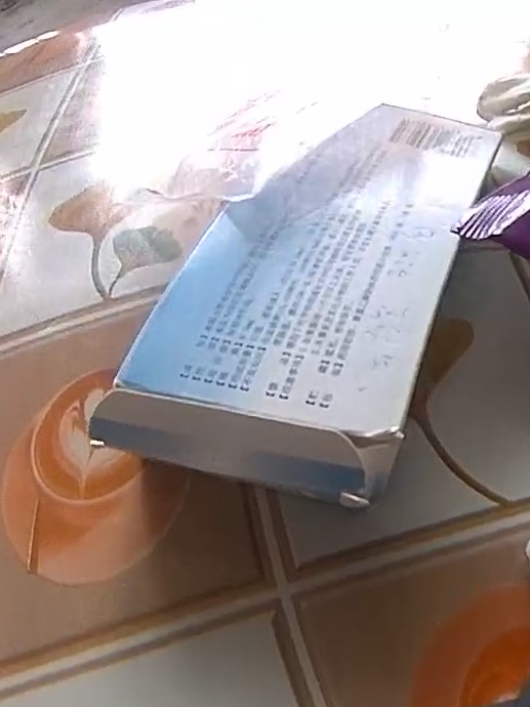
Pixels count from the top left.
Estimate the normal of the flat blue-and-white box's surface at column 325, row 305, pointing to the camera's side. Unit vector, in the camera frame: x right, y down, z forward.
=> (-0.11, -0.64, -0.76)
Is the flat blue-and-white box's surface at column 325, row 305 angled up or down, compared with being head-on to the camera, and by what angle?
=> up by 44°
